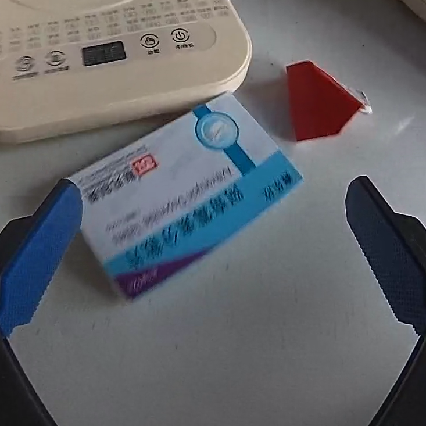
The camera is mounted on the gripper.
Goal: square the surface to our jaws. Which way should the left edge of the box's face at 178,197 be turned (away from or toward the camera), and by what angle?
turn it 9° away from the camera
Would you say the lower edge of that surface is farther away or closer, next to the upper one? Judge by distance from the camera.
closer
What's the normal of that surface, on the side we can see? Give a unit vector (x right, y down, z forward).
x=0.17, y=-0.25, z=-0.95
